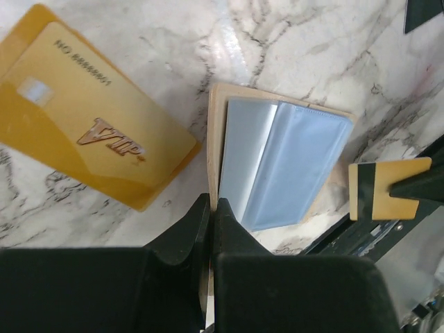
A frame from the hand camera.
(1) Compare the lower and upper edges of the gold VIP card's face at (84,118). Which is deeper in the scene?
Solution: the lower edge
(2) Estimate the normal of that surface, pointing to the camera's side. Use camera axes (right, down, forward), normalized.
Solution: [0.47, 0.42, -0.78]
